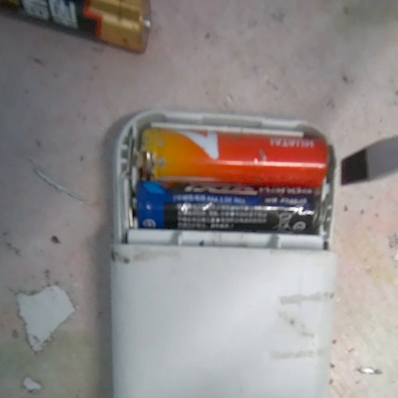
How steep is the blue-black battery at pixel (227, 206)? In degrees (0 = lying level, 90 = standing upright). 2 deg
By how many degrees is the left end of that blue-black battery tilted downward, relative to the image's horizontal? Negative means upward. 1
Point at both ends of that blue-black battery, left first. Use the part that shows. (134, 207) and (321, 205)
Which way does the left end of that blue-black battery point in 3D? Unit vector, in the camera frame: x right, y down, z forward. (-1.00, 0.02, -0.06)
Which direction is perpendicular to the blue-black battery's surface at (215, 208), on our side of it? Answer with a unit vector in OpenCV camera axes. (0.05, -0.20, -0.98)
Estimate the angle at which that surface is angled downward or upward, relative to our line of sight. 10 deg upward
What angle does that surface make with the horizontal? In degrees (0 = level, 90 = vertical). 1 deg
